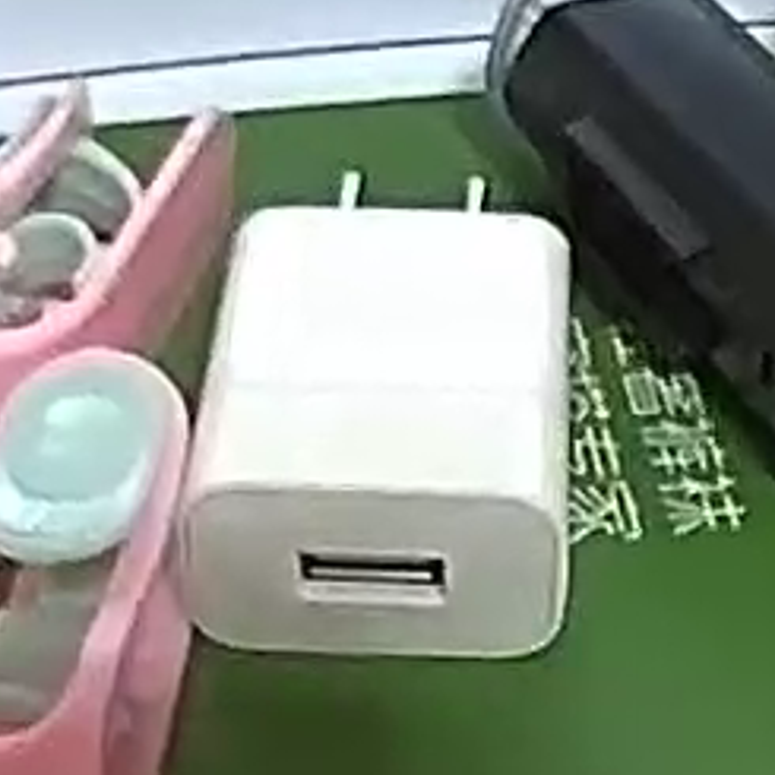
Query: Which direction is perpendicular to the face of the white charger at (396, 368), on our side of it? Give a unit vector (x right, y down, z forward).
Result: x=0.00, y=-0.75, z=-0.67
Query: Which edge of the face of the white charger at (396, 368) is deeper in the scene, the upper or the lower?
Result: Upper.
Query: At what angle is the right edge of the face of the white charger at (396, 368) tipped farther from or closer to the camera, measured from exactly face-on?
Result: 0°.
